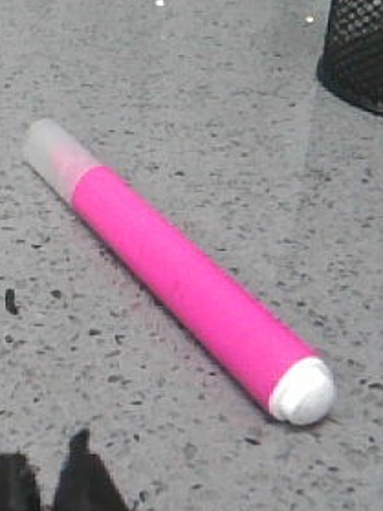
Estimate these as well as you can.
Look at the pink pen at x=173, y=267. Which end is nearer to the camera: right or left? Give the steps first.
Ends: right x=326, y=413; left x=29, y=128
Axis, left to right (right, down, forward): [0.53, 0.50, -0.69]
Result: the right end
